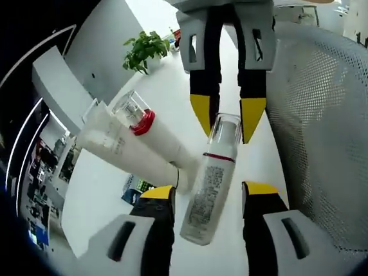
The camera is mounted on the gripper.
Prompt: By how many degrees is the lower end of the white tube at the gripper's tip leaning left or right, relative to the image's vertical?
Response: 16 degrees left

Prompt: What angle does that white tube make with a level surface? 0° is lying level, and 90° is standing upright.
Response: 9 degrees

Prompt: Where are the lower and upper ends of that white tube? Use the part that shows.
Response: (193, 243) and (230, 114)

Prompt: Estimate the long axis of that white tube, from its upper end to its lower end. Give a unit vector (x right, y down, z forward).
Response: x=-0.34, y=0.90, z=-0.27

